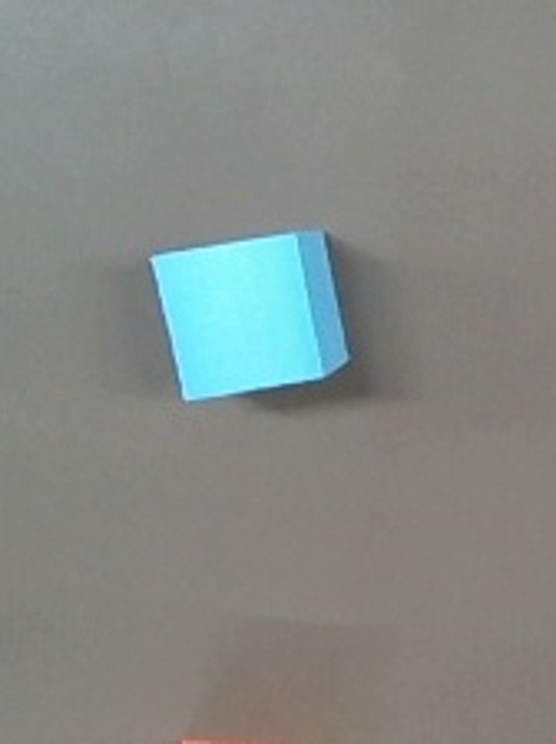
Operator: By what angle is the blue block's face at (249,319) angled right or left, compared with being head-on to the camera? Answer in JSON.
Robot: {"direction": "left", "degrees": 16}
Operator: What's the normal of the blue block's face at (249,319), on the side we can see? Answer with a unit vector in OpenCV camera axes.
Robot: x=-0.25, y=0.15, z=-0.96
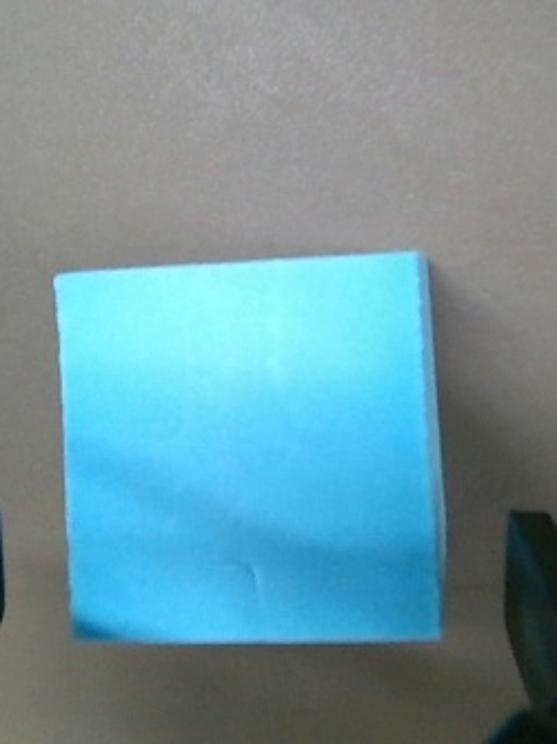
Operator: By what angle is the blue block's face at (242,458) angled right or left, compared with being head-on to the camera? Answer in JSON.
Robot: {"direction": "left", "degrees": 13}
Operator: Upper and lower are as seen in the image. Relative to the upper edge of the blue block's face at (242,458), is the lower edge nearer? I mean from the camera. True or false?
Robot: false
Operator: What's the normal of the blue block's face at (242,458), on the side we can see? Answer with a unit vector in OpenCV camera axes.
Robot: x=-0.19, y=0.11, z=-0.98
